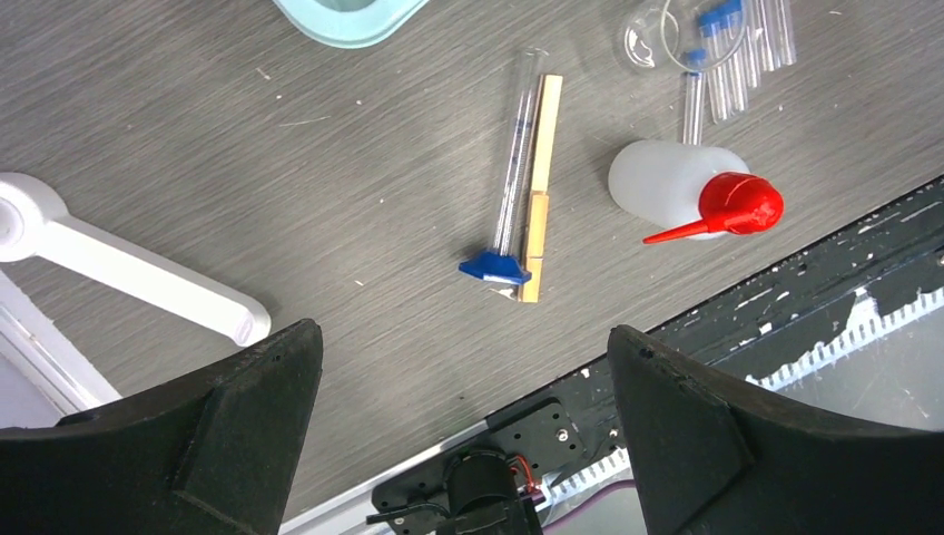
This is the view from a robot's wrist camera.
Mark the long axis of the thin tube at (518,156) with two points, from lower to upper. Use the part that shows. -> (503,255) and (533,48)
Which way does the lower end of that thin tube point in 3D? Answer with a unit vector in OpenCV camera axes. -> x=-0.13, y=0.96, z=0.23
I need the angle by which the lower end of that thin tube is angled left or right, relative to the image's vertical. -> Left by 8 deg.
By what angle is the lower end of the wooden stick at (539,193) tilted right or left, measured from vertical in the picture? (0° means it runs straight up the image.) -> Left by 6 deg.
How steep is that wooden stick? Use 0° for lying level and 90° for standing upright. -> 5 deg.
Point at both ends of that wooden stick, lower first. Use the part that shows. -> (529,303) and (551,74)
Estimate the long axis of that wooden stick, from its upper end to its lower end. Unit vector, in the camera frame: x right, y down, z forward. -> x=-0.07, y=0.97, z=0.22
